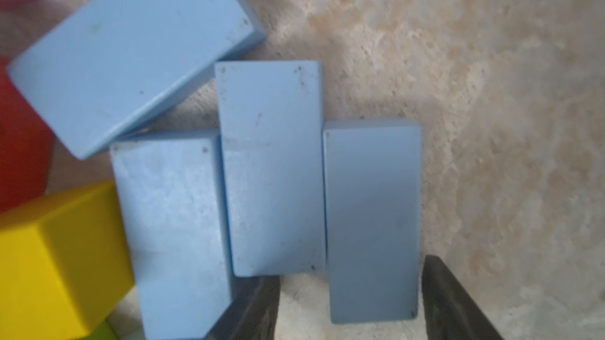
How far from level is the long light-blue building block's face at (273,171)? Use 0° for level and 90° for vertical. 2°
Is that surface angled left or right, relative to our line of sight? left
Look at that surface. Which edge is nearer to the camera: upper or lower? the upper edge
